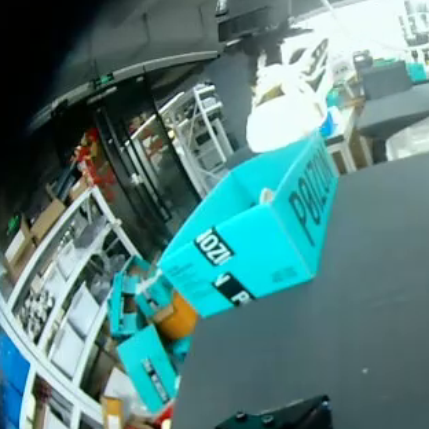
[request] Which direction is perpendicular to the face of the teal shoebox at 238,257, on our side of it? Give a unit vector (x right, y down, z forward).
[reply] x=-0.38, y=0.50, z=-0.78
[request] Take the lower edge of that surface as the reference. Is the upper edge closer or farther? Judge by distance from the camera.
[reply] Closer
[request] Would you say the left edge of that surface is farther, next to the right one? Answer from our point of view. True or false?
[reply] True
